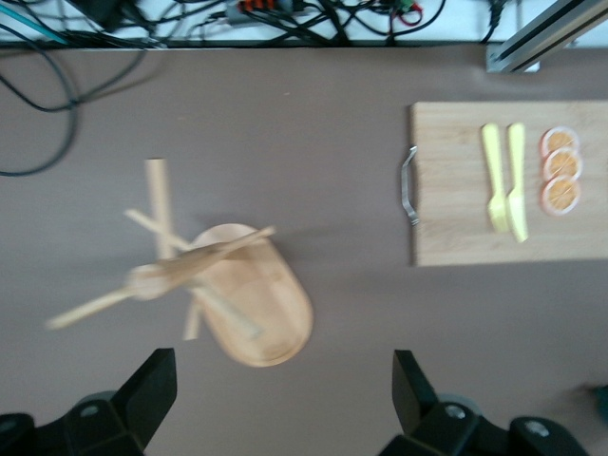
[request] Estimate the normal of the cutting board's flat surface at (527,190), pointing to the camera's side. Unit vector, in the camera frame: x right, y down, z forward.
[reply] [0.05, 0.03, -1.00]
